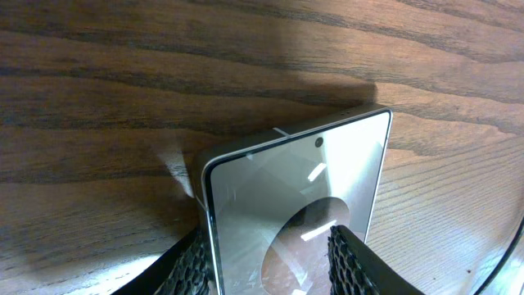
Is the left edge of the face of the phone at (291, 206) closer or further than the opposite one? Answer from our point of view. closer
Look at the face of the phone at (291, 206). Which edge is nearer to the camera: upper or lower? the upper edge
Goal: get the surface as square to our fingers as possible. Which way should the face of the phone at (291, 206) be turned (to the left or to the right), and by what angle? turn it to the left by 32 degrees
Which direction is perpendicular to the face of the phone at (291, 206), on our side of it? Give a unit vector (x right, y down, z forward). [0.52, 0.35, -0.78]
